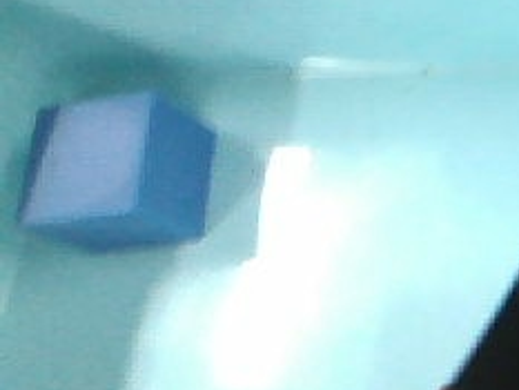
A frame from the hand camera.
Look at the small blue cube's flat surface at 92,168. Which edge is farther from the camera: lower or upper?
the upper edge
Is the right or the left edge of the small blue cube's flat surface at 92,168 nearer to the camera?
the right edge
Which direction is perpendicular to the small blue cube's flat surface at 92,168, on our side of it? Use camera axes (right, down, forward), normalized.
(-0.44, -0.32, -0.84)
